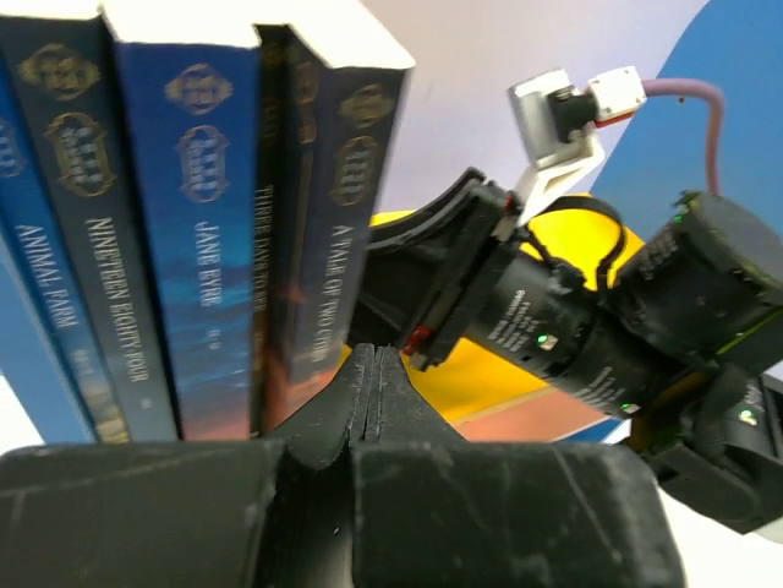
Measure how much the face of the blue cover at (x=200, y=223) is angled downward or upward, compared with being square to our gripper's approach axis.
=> 1° downward
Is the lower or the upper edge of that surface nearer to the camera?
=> The upper edge
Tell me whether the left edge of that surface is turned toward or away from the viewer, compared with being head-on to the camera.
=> Toward the viewer
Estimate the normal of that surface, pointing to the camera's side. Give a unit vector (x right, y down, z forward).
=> x=0.42, y=0.70, z=-0.57
